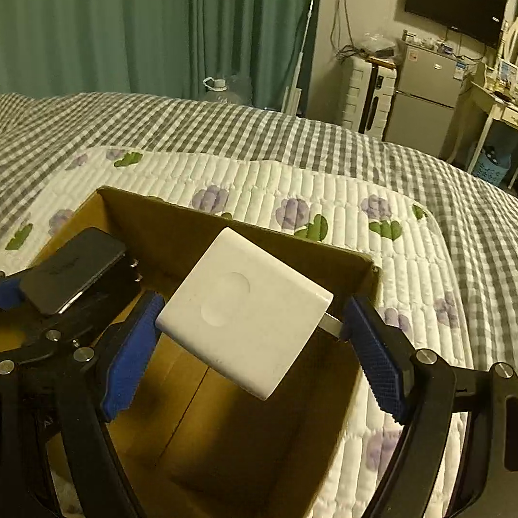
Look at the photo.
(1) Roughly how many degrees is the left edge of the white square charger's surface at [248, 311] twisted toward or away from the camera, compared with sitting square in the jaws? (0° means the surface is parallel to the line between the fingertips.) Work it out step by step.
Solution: Normal (right, down, forward): [0.06, -0.31, -0.95]
Line between the fingertips: [1.00, 0.00, 0.02]
Result: toward the camera by 3°
